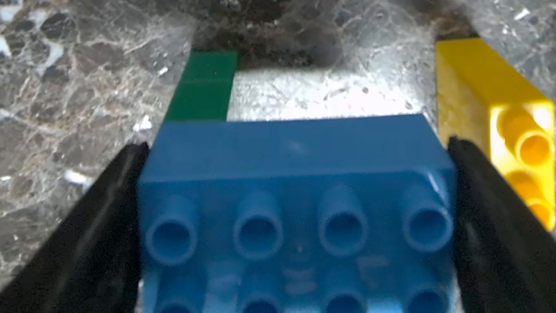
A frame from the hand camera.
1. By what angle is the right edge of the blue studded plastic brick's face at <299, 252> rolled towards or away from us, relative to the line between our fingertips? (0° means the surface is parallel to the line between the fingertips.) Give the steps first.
Normal (right, down, forward): (0.01, 0.50, -0.86)
Line between the fingertips: (1.00, 0.00, -0.03)
Result: 2° away from us
